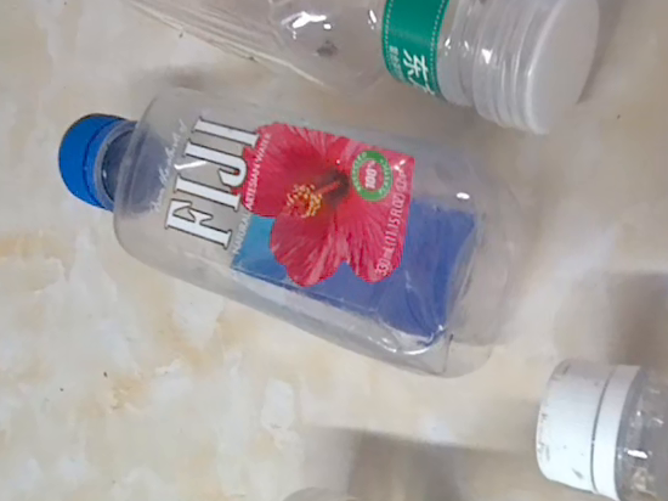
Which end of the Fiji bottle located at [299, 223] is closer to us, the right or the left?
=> Right.
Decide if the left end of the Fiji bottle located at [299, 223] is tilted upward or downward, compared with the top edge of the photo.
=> Up.
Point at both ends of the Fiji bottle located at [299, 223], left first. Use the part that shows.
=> [62, 142] and [509, 295]
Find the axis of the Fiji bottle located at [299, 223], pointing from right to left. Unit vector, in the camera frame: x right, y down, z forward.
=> x=-0.84, y=-0.27, z=0.48
